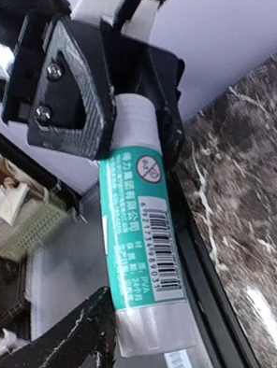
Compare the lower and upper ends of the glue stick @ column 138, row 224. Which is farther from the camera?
upper
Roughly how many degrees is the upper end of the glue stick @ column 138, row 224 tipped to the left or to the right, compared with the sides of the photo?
6° left
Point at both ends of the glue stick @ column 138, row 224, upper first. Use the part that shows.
column 130, row 94 and column 157, row 353
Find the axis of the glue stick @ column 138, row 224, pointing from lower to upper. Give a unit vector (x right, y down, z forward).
x=-0.07, y=-0.91, z=0.41
